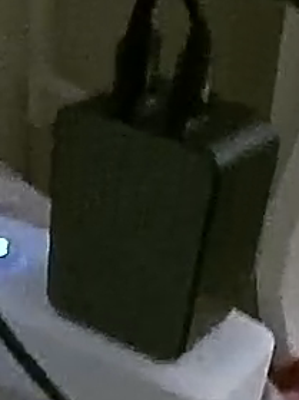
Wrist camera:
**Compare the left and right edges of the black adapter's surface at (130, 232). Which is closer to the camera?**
The right edge.

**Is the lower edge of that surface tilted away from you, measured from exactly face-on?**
Yes.

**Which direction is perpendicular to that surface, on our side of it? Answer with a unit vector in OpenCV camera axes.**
(-0.47, 0.35, -0.81)

